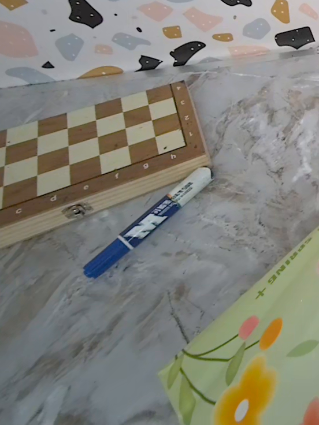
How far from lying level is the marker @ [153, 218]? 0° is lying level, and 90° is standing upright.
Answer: 3 degrees
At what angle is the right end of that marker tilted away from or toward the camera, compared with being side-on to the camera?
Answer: away by 2 degrees
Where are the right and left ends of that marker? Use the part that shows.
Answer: [210, 170] and [86, 276]
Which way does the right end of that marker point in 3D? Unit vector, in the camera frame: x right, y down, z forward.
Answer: [0.74, -0.67, 0.04]
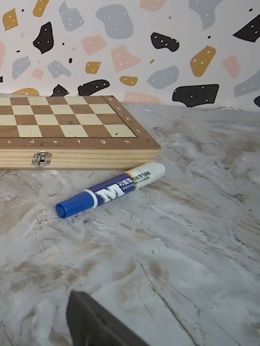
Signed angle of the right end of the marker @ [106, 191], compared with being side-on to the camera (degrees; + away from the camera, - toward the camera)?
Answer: 41
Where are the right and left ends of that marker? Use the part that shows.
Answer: [164, 166] and [57, 212]
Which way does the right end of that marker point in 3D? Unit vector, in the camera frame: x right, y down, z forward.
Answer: [0.64, -0.32, 0.70]
